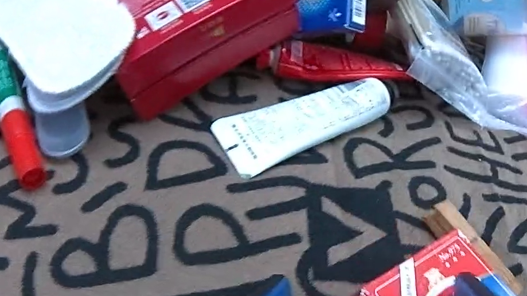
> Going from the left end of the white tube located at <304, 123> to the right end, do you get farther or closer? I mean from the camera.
farther
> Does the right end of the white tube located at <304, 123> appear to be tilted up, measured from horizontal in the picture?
yes
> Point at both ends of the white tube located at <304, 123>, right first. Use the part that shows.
<388, 91> and <220, 157>
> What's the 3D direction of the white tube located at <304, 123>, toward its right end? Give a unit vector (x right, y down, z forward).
x=0.87, y=-0.36, z=0.34
